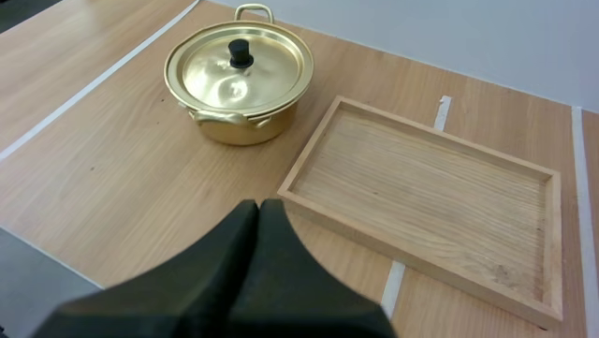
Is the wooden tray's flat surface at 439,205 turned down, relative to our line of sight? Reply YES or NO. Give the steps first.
Normal (right, down, forward): x=0.01, y=-0.56, z=-0.83
Result: NO
